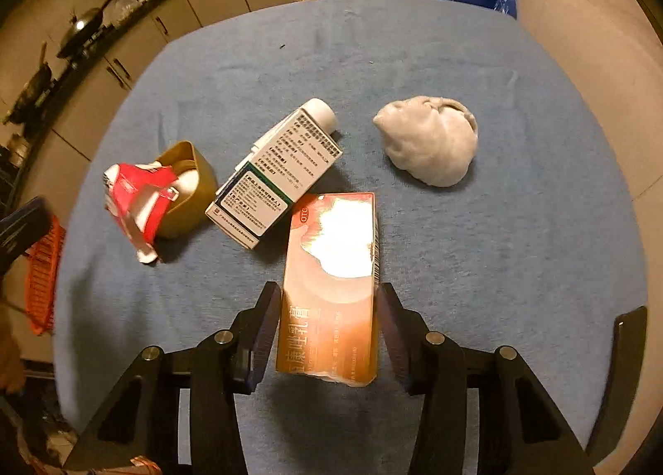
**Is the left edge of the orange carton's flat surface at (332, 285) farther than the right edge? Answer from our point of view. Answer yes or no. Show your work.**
Normal (right, down, forward): x=-0.20, y=-0.34, z=-0.92
Result: Yes.

